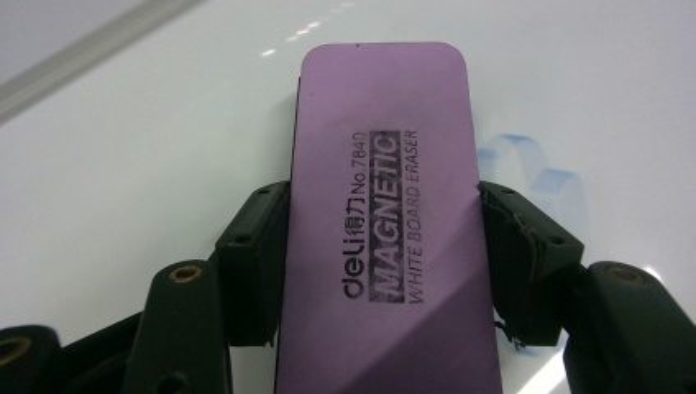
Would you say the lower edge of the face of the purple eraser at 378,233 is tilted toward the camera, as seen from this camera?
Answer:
yes
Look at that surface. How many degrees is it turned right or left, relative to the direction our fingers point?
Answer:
left by 3 deg
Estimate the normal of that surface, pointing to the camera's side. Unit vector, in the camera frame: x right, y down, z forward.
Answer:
[-0.05, -0.30, -0.95]
